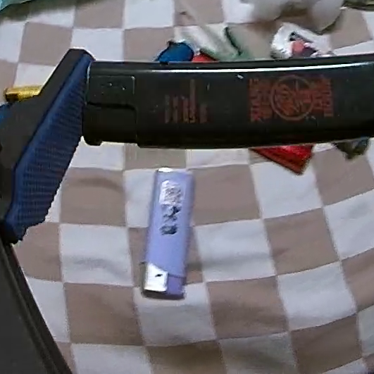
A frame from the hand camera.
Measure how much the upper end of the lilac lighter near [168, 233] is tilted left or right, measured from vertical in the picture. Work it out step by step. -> Ends: upper [174, 169]; lower [162, 297]
Result: 5 degrees right
